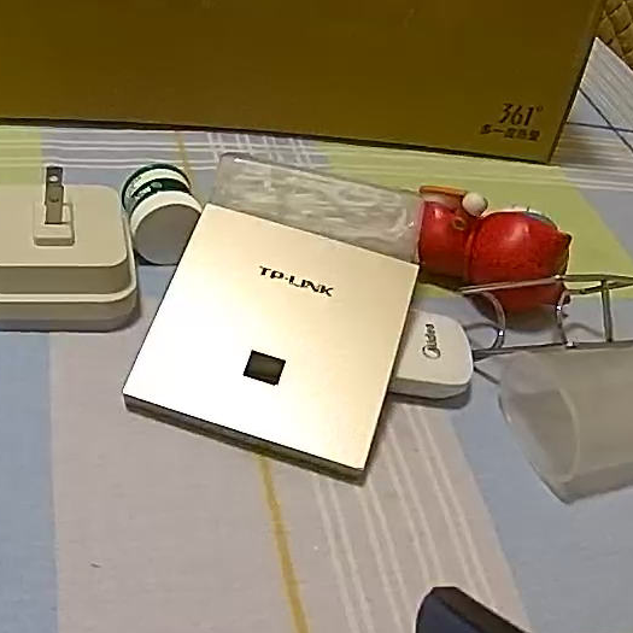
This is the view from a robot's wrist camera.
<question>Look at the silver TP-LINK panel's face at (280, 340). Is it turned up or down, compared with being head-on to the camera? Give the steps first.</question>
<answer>Normal (right, down, forward): x=0.13, y=-0.51, z=-0.85
Result: up</answer>
